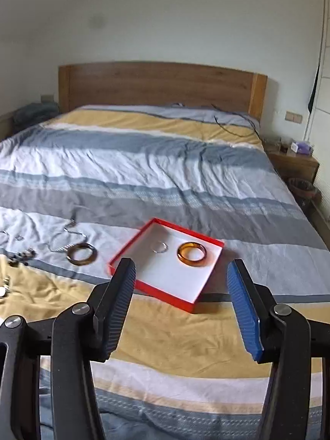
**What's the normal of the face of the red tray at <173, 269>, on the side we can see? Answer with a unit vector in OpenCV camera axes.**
[0.03, -0.78, -0.63]

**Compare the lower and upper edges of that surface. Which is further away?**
upper

